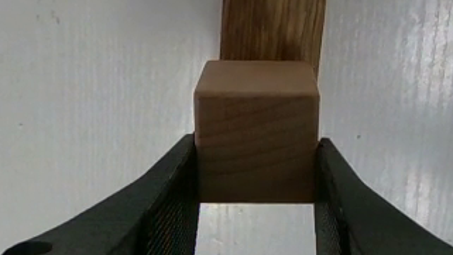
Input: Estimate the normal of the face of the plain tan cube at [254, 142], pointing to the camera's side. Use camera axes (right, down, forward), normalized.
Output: x=-0.09, y=0.38, z=-0.92
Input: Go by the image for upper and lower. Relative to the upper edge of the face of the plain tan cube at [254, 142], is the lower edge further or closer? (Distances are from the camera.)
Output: Further.
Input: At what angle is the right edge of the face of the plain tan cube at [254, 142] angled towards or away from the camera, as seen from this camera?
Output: Towards the camera by 3 degrees.
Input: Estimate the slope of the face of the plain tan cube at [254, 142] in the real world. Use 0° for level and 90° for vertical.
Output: 1 degree.
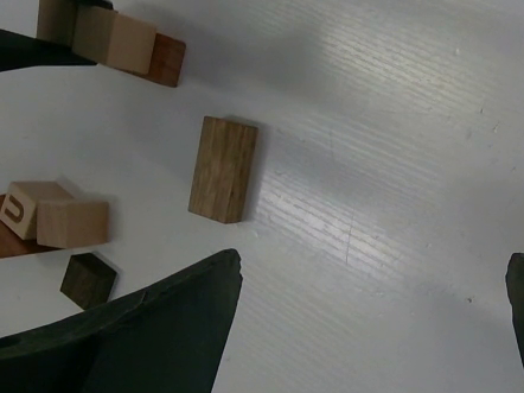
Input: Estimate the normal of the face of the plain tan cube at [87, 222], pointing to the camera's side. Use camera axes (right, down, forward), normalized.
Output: x=0.80, y=0.08, z=-0.59
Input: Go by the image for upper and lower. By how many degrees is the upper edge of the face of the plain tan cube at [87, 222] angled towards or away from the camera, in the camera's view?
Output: Towards the camera by 8 degrees.
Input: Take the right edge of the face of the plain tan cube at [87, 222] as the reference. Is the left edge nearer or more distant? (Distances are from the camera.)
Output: Nearer.
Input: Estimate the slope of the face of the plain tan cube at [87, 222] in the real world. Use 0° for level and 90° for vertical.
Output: 88 degrees.
